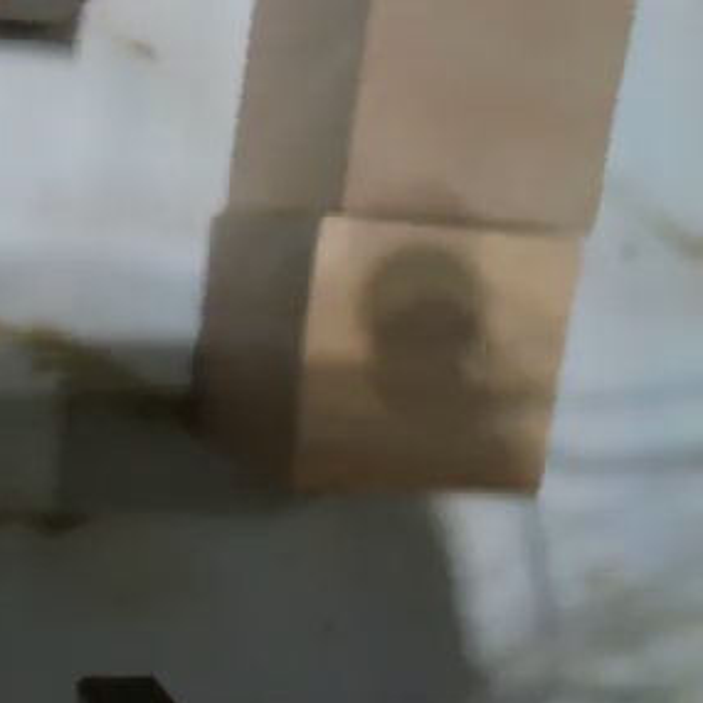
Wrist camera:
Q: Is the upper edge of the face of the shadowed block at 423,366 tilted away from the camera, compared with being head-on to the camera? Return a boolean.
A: false
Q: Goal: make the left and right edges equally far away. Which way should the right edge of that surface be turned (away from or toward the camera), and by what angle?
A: turn it 32 degrees toward the camera
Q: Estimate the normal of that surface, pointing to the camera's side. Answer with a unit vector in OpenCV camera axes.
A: [0.47, 0.15, -0.87]
